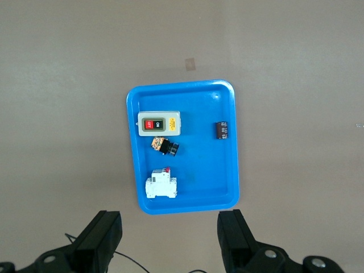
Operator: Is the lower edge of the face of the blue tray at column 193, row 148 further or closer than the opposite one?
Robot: further
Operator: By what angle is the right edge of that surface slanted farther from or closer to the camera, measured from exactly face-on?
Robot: farther by 3°
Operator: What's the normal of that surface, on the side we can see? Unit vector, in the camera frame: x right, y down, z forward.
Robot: x=0.00, y=0.15, z=-0.99
